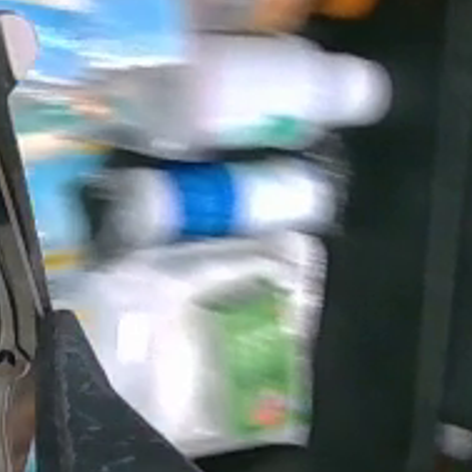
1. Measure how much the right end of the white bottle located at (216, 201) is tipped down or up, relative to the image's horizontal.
up by 4 degrees
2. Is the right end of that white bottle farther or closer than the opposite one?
farther
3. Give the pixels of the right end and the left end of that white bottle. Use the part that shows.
(338, 192) and (99, 209)
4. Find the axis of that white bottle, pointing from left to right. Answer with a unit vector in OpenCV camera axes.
x=0.85, y=-0.08, z=0.52
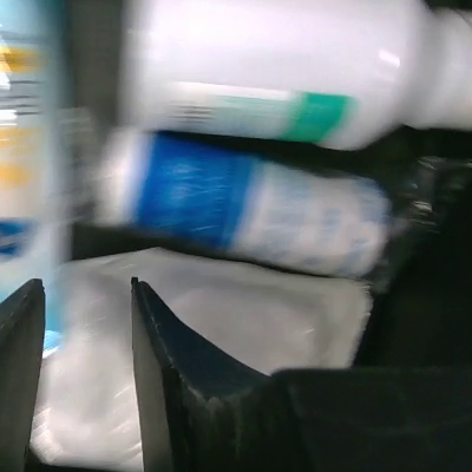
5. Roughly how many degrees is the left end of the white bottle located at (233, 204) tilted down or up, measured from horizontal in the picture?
up by 15 degrees
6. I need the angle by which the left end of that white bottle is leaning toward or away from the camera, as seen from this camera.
toward the camera by 12 degrees
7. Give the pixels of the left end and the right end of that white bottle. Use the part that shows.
(101, 169) and (384, 243)
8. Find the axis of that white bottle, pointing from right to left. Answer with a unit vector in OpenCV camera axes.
x=-0.94, y=-0.26, z=-0.22
